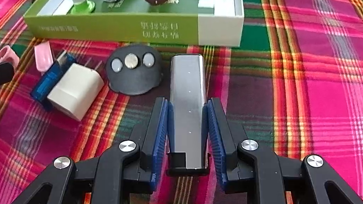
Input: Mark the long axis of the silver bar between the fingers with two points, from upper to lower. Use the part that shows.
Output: [185, 54] and [188, 175]
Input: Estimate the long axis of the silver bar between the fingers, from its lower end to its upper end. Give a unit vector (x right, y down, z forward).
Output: x=-0.02, y=-0.94, z=0.35
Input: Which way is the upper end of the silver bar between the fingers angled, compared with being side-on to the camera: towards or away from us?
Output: away
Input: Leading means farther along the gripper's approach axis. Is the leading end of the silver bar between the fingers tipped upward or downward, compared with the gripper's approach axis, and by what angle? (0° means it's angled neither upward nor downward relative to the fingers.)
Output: 41 deg up
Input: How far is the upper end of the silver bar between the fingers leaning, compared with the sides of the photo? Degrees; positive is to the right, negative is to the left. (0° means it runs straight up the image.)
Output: -2
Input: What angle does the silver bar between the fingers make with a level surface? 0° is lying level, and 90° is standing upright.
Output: 9 deg
